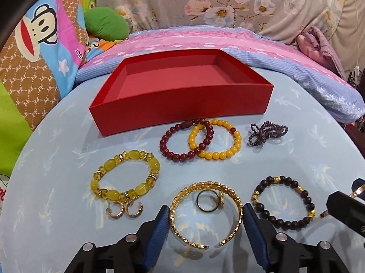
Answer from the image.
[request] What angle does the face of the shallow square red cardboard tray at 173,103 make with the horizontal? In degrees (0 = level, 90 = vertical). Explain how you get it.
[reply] Normal (right, down, forward): x=0.15, y=0.69, z=-0.71
Up: x=-0.07, y=-0.73, z=-0.68
Result: 89°
